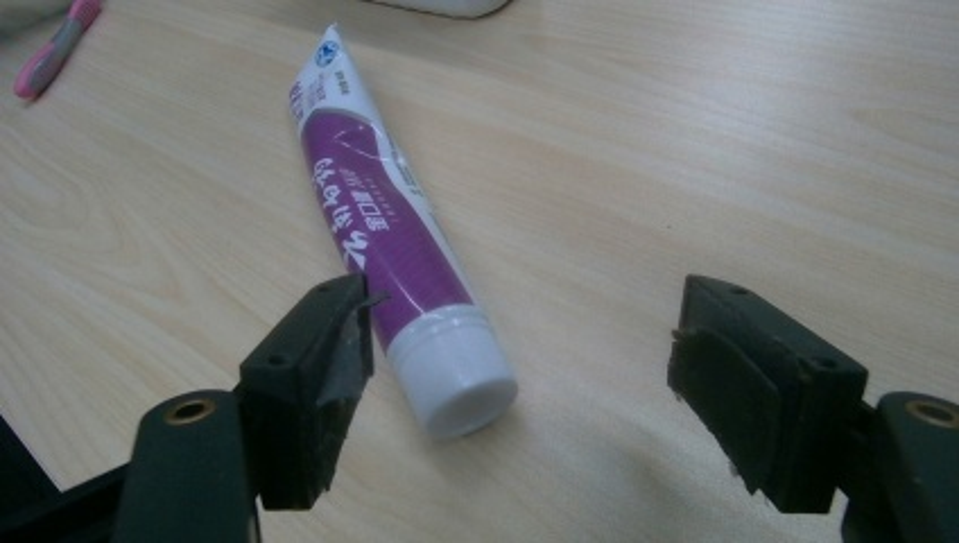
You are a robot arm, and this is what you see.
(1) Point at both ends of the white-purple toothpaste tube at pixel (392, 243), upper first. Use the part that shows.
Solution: (293, 42) and (483, 425)
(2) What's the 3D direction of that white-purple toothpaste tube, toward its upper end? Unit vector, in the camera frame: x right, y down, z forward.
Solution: [-0.43, -0.68, 0.60]
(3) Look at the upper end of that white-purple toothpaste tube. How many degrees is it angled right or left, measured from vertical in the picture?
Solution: 26° left
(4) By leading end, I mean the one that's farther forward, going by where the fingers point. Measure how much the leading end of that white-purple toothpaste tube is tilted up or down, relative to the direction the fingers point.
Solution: 31° up
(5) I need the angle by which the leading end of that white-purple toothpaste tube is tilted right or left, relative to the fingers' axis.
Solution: 29° left
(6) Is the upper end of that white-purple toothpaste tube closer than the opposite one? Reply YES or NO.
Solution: NO
